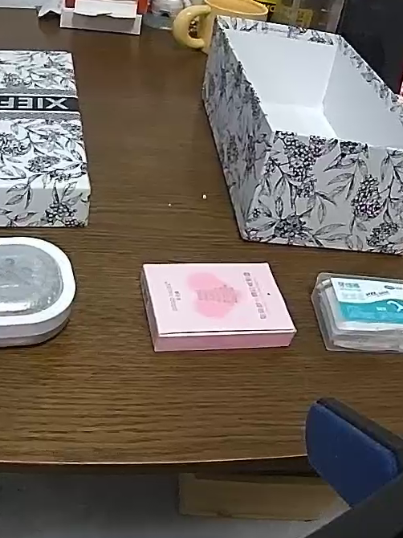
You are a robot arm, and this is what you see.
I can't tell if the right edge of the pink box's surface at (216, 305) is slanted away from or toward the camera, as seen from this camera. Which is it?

Away from the camera

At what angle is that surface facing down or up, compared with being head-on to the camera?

45 degrees up

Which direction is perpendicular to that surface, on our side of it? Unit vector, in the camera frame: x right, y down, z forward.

x=0.19, y=-0.74, z=-0.65

